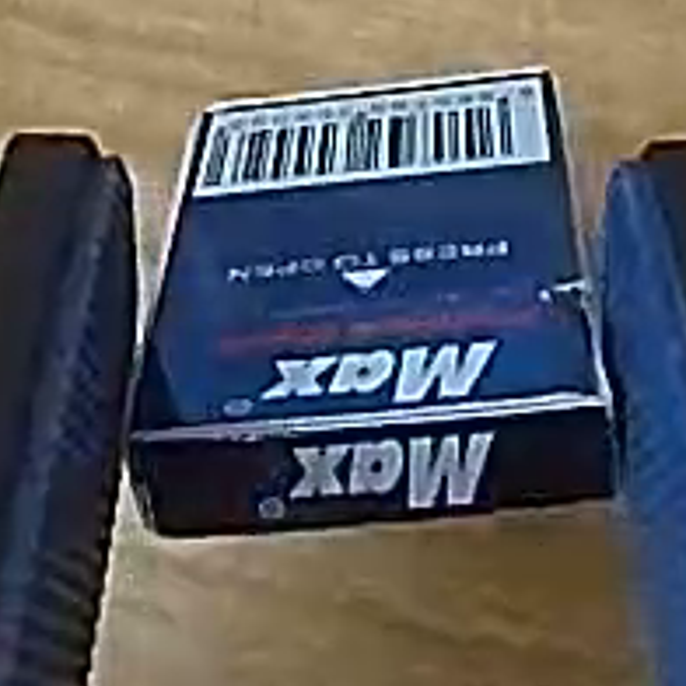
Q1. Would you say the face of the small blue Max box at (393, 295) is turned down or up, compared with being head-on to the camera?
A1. up

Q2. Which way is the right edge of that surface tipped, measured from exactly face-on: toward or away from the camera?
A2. toward the camera

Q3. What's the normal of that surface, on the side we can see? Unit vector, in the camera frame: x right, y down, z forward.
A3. x=-0.14, y=-0.76, z=-0.63

